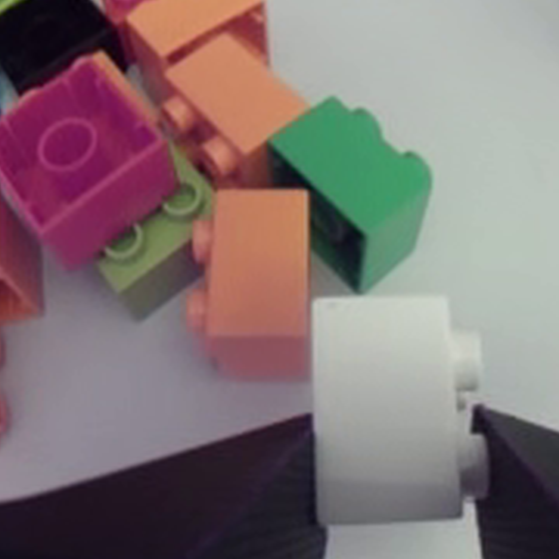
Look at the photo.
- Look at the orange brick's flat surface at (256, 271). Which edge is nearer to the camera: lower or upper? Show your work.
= Normal (right, down, forward): [-0.05, -0.42, -0.91]
Result: lower
